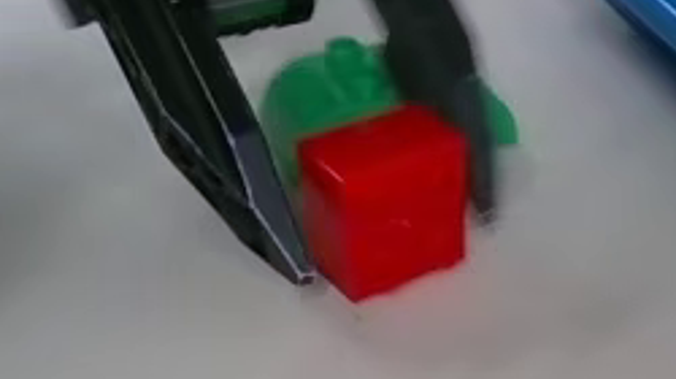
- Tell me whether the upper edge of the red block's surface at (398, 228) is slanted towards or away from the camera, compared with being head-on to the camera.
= towards the camera
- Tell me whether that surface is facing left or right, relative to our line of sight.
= right
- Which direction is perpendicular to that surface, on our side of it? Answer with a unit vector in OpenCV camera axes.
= x=0.43, y=0.43, z=-0.80
